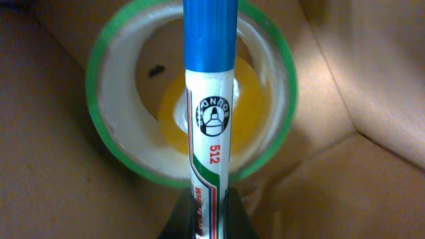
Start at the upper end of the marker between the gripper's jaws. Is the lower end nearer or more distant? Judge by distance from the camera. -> More distant
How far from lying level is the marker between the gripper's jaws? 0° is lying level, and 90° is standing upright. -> 1°
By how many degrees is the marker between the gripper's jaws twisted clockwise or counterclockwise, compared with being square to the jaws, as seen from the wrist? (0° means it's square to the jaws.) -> 0°
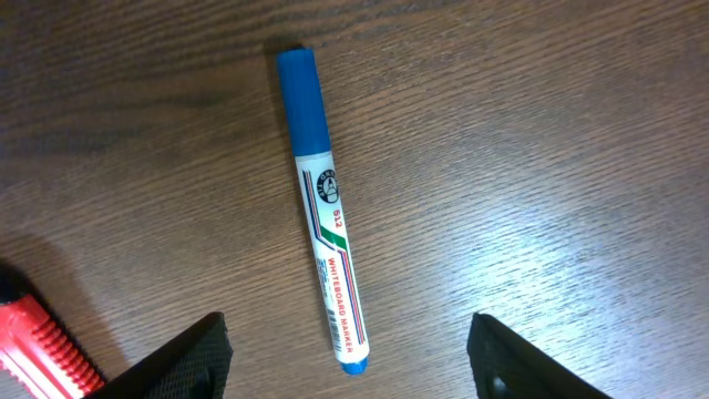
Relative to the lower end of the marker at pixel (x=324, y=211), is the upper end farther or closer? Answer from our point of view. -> Closer
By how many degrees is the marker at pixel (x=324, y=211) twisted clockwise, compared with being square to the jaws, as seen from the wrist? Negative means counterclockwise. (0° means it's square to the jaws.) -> -11
